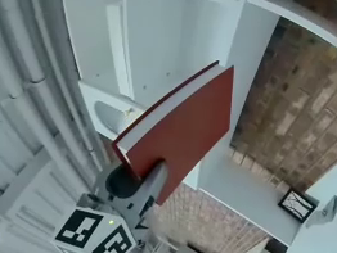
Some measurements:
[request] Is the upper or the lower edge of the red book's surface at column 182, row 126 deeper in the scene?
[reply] The lower edge
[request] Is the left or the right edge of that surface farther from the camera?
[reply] The right edge
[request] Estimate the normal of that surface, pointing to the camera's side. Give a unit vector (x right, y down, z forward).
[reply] [0.68, 0.34, -0.65]
